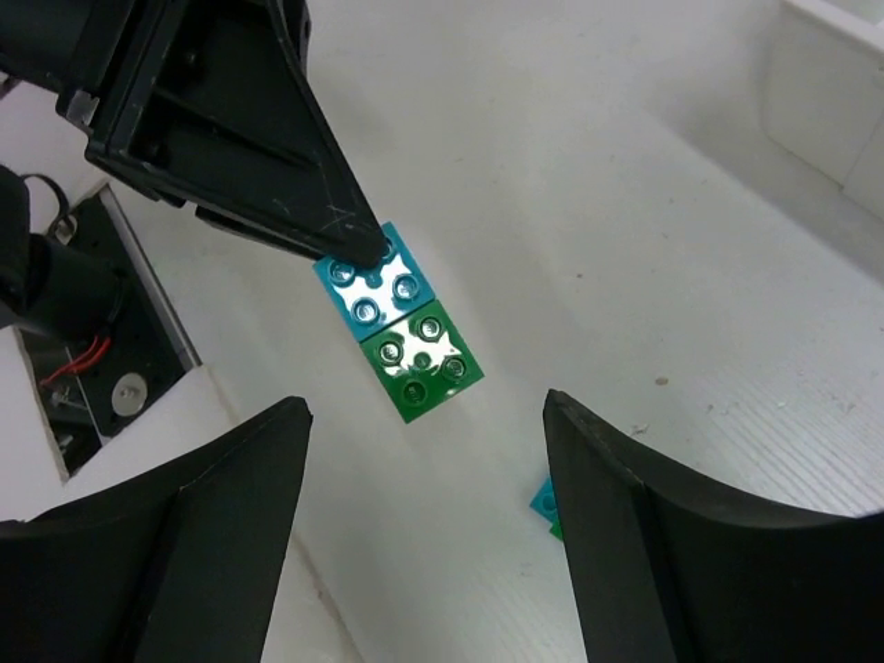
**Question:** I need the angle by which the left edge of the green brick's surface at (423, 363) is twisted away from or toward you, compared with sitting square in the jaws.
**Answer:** 1 degree toward

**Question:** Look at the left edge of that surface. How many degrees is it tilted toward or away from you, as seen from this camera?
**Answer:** 2 degrees away

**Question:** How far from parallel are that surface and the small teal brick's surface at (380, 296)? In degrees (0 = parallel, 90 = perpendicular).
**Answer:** 2 degrees

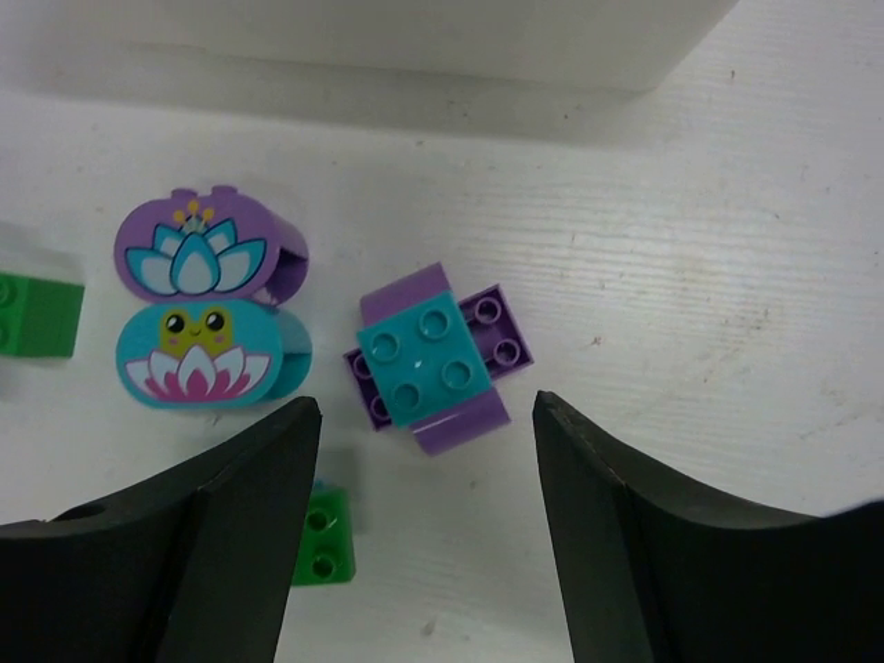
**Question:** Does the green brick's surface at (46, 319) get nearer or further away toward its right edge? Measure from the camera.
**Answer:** further away

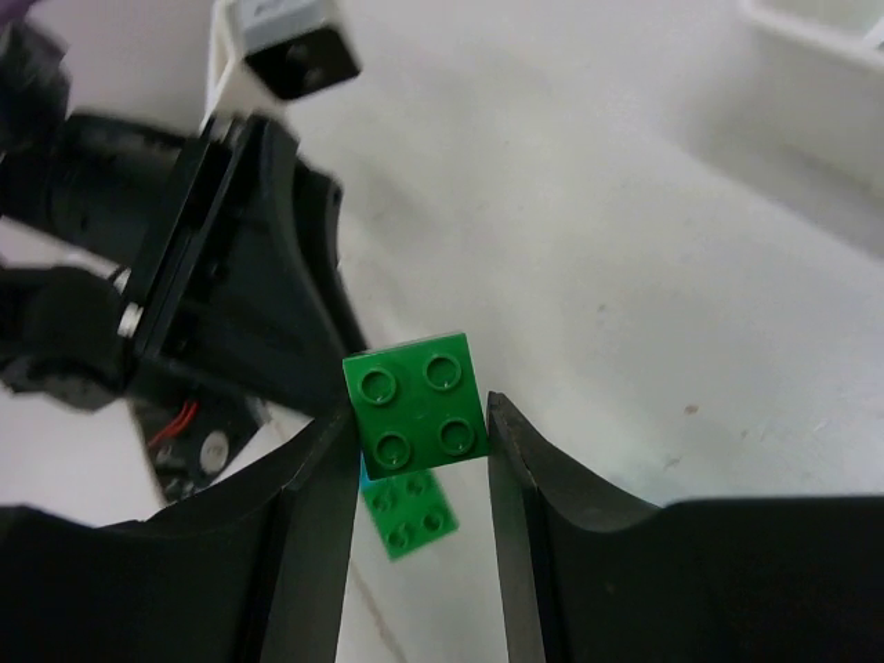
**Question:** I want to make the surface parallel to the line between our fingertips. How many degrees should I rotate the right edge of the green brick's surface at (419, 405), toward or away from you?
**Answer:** turn it 6 degrees toward me

